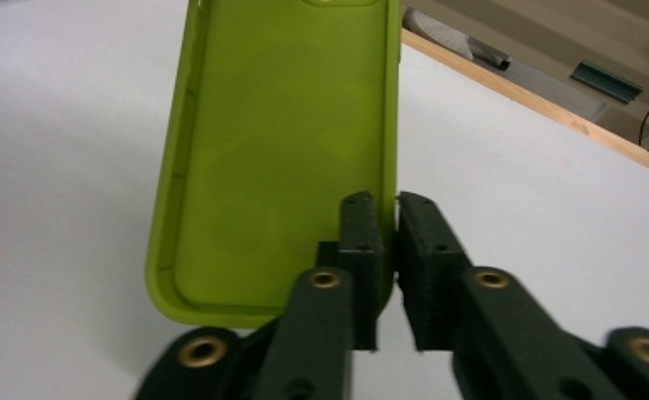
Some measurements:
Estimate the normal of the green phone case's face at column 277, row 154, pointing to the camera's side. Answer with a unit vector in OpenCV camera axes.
[-0.14, -0.15, -0.98]
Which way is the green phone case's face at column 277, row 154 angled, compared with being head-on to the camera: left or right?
Left
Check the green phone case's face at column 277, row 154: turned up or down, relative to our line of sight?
Up
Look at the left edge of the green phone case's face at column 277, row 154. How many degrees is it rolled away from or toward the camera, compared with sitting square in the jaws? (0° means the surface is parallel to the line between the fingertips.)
4° away
